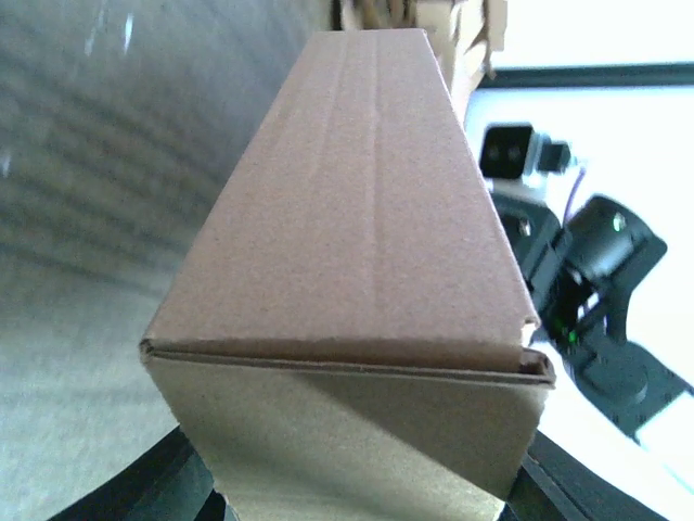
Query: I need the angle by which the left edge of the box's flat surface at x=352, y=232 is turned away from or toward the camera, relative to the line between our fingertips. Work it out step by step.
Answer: Normal (right, down, forward): [-0.05, -0.75, -0.66]
Line between the fingertips: [1.00, -0.01, -0.02]
Result: 2° away from the camera.
